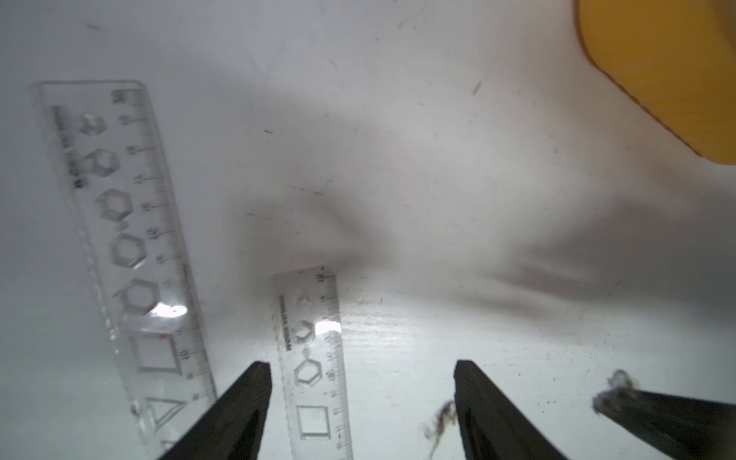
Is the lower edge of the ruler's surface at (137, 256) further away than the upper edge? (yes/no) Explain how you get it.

Normal (right, down, forward): x=0.33, y=0.15, z=-0.93
Result: yes

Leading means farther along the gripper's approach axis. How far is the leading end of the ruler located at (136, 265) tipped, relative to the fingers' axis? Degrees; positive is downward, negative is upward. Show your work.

Ends: upper (91, 75); lower (179, 443)
Axis, lower to upper (right, down, forward): x=-0.09, y=-0.98, z=-0.19
Fingers: x=-0.01, y=-0.47, z=0.88
Result: -73

